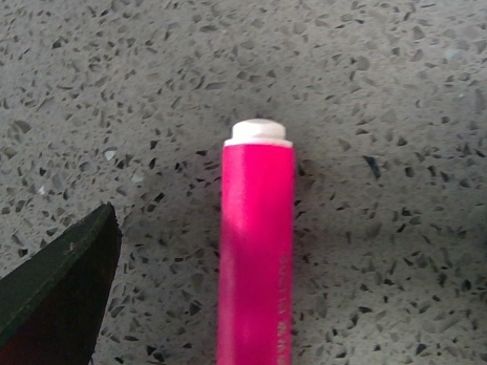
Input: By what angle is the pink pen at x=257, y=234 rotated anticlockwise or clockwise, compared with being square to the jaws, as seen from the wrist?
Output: clockwise by 1°
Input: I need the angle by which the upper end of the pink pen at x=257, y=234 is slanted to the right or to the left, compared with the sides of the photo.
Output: right by 2°
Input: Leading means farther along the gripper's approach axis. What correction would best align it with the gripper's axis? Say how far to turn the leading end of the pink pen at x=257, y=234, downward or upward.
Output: turn it down by 49°
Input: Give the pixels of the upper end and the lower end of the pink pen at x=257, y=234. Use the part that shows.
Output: x=261, y=120 and x=254, y=364
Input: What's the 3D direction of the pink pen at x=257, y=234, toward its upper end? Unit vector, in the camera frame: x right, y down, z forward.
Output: (0.03, -1.00, 0.05)
